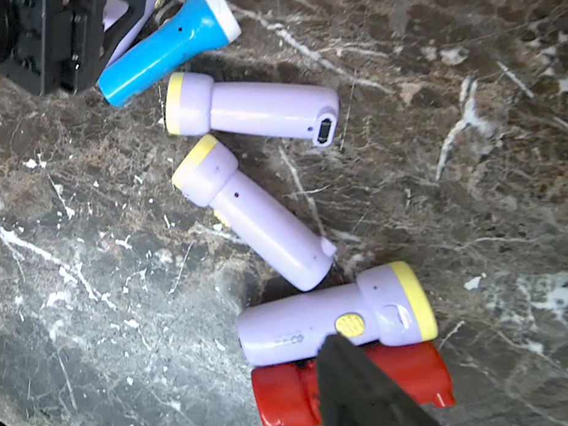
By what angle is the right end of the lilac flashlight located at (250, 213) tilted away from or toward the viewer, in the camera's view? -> away by 10 deg
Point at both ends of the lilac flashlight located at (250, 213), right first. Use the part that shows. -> (322, 279) and (187, 154)
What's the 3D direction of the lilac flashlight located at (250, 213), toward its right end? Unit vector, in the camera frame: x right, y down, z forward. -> [0.73, 0.64, 0.21]
